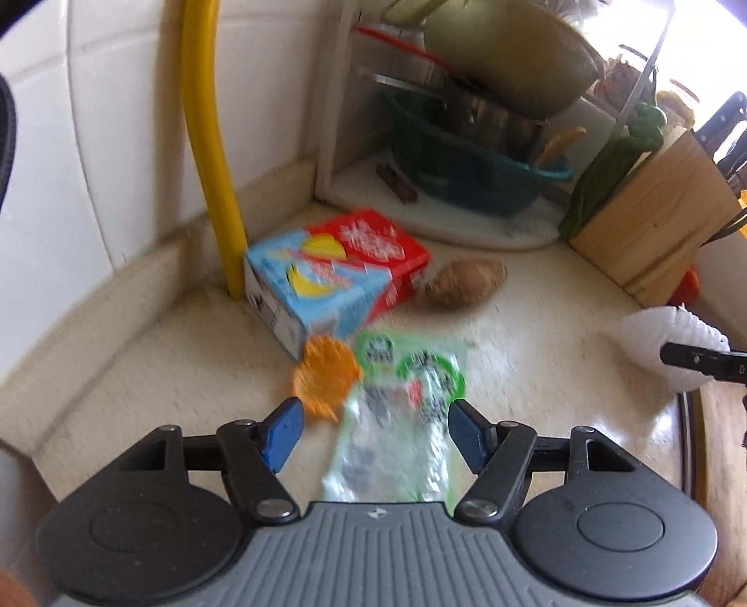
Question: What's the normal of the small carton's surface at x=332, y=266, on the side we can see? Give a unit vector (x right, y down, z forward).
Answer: (0.24, -0.64, -0.73)

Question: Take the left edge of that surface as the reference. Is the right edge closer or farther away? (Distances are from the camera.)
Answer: Farther away

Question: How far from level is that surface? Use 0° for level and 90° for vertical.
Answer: 2 deg

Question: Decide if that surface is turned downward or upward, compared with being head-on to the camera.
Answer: Upward

